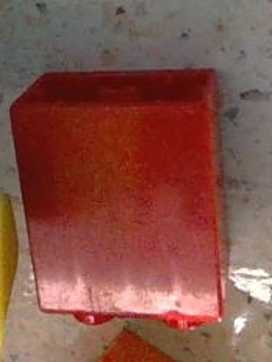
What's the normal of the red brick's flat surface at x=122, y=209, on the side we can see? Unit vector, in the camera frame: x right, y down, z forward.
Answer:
[-0.17, 0.48, -0.86]
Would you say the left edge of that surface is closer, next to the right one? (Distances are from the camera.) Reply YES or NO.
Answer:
NO
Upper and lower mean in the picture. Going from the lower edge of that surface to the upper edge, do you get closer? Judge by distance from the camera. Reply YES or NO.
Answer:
YES
